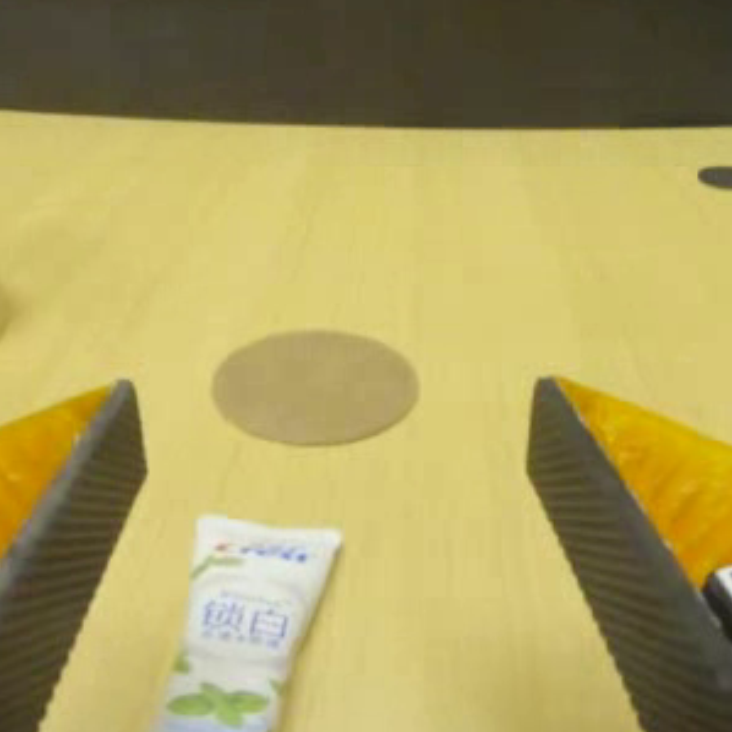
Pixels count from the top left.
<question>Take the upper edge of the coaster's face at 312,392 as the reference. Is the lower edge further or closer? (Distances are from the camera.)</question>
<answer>Closer.</answer>
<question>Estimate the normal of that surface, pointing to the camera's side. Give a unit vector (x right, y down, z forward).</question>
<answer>(0.01, -0.78, -0.63)</answer>
